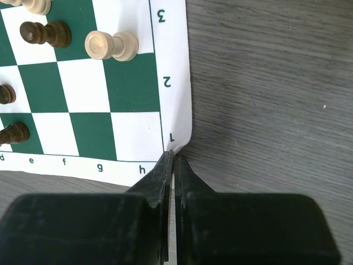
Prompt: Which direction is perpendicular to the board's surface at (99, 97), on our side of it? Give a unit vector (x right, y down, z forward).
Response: (-0.27, 0.34, -0.90)

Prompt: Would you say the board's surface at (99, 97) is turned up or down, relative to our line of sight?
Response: Down.

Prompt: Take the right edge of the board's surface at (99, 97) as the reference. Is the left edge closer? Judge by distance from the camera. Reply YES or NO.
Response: NO

